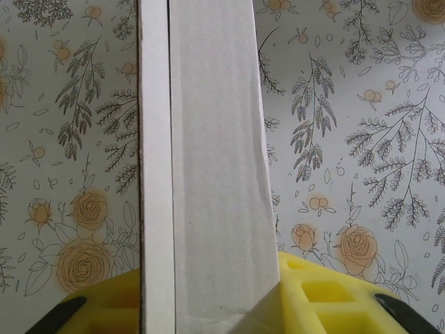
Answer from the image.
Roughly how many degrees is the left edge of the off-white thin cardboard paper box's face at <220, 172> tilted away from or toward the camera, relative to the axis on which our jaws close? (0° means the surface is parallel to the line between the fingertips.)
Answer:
Toward the camera by 14°.
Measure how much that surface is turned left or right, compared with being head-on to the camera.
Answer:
Right by 13°.
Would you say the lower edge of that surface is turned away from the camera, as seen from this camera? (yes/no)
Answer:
No.
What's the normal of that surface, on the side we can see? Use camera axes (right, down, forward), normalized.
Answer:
(0.22, -0.21, -0.95)
